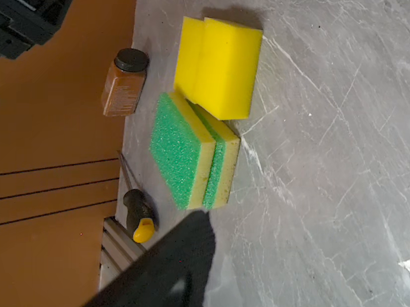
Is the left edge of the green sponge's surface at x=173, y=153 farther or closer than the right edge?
Farther.
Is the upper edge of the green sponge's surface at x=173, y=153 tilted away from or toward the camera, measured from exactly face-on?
Toward.
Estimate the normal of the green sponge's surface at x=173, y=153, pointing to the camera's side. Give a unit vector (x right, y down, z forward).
[-0.92, 0.09, -0.39]
